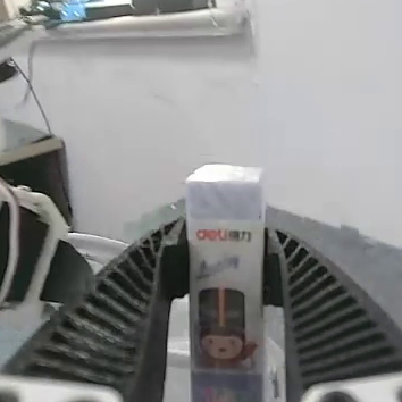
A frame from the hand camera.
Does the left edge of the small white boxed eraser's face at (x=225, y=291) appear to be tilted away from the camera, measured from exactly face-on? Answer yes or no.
Yes.
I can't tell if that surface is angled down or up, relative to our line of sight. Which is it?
Down.
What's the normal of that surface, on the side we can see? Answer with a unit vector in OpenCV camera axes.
(-0.18, 0.28, -0.94)
